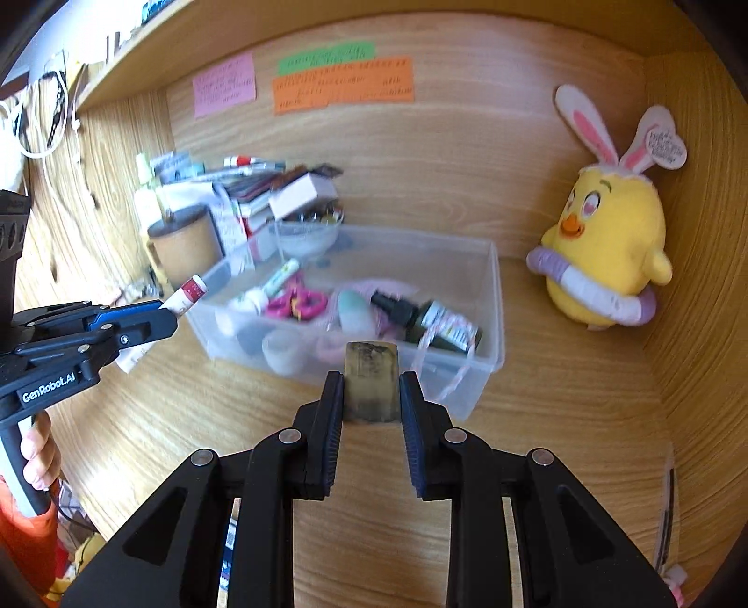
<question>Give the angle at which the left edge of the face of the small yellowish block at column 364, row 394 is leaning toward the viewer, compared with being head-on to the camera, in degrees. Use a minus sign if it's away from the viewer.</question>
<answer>4</answer>
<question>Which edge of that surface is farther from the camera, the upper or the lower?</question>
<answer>upper</answer>
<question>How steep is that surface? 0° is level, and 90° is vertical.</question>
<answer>20°</answer>
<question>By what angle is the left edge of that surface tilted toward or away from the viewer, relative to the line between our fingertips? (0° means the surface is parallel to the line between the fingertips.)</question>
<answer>toward by 4°</answer>
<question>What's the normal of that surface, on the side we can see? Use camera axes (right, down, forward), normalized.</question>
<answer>x=0.09, y=-0.56, z=-0.82</answer>
